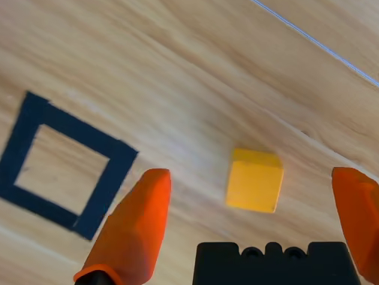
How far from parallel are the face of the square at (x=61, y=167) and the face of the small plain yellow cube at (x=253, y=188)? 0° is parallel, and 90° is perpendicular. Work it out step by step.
Normal (right, down, forward): [-0.14, 0.19, -0.97]
Other normal: [-0.15, 0.21, -0.97]
Result: 1°
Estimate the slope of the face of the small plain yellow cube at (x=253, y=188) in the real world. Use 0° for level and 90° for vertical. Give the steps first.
Normal (right, down, forward): [-0.15, 0.21, -0.97]
Up: [-0.14, 0.20, -0.97]
Result: 1°
